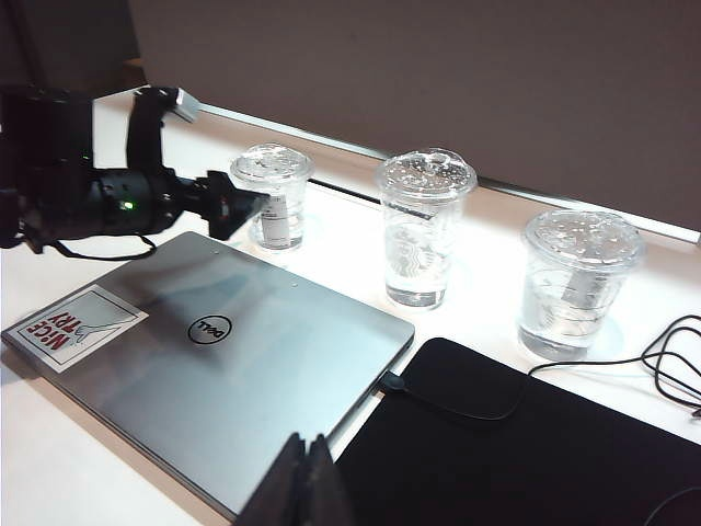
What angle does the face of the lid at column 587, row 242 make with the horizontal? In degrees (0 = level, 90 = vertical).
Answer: 8 degrees
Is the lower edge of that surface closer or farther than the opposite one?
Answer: closer
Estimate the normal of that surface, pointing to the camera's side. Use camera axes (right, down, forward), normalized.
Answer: [-0.06, -0.77, -0.63]
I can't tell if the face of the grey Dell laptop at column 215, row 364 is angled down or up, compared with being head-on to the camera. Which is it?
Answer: up
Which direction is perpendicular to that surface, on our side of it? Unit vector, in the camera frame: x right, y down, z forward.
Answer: [0.00, -0.81, -0.58]
